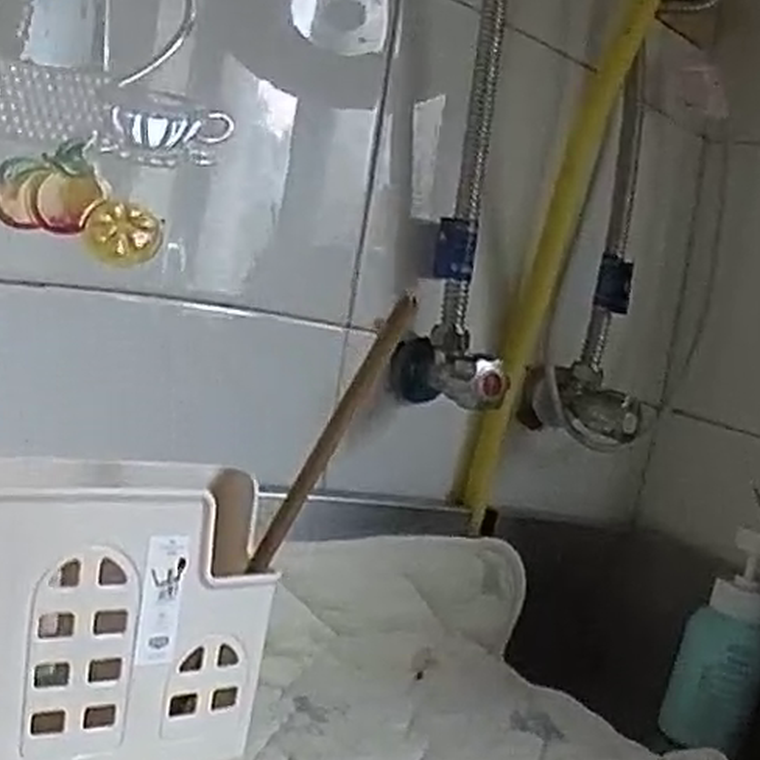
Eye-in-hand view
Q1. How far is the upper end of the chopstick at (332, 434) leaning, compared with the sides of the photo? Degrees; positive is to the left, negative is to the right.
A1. -30

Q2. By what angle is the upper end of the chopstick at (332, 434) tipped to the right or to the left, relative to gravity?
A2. 19 degrees to the right

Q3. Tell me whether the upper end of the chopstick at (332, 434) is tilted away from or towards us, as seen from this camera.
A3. towards us

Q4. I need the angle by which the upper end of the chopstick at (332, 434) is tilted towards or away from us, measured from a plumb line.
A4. 15 degrees towards us

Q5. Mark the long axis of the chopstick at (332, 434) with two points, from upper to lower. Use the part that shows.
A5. (414, 295) and (252, 575)

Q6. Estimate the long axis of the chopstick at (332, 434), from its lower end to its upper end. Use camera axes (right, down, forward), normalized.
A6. x=0.49, y=-0.84, z=-0.25

